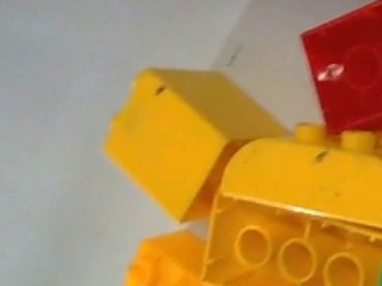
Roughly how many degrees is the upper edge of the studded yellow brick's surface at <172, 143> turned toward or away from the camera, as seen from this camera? toward the camera by 3°
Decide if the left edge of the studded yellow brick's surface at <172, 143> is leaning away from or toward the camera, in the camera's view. away from the camera
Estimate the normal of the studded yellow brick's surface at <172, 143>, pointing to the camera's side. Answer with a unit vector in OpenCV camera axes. [-0.69, 0.04, -0.72]
